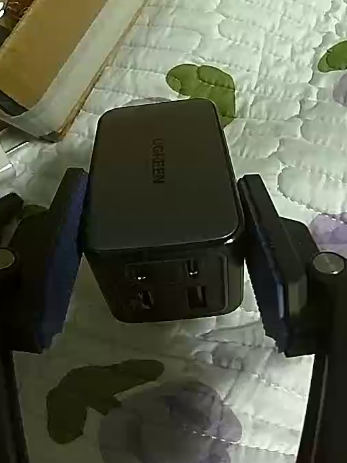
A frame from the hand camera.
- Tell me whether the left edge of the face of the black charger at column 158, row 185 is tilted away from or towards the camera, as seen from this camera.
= Away.
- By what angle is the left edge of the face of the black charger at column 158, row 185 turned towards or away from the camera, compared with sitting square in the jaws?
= Away by 8 deg.
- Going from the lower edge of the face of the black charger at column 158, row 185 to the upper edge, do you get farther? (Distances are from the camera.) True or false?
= True.
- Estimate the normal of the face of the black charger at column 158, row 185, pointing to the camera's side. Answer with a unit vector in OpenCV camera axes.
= x=-0.13, y=-0.65, z=-0.75
